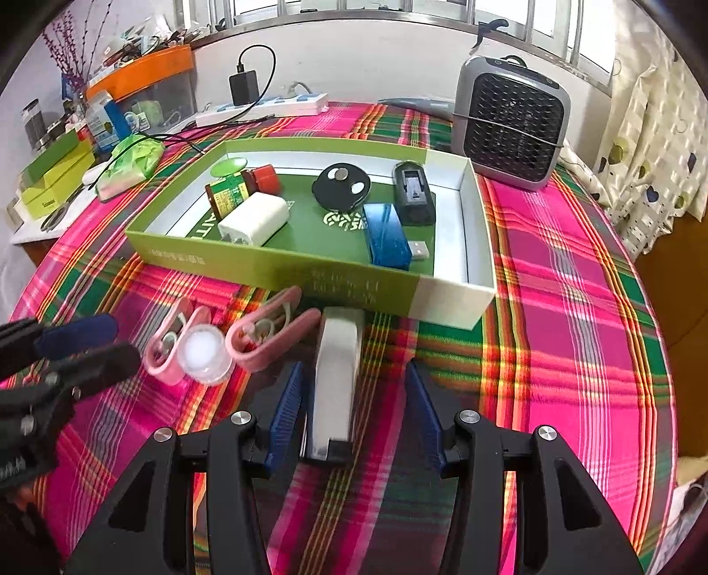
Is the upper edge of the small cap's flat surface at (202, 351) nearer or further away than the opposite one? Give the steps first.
Normal (right, down, forward): [0.03, -0.57, -0.82]
Result: Further away
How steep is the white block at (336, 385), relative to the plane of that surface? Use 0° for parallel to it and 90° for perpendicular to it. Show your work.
Ends: upper (348, 307); lower (324, 463)
Axis, lower to upper (right, down, forward): [0.12, -0.80, 0.59]
Other normal: [0.03, -0.57, -0.82]
Result: 2 degrees
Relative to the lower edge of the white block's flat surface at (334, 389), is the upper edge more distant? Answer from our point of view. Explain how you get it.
Normal (right, down, forward): [0.03, -0.59, -0.81]
Result: Yes
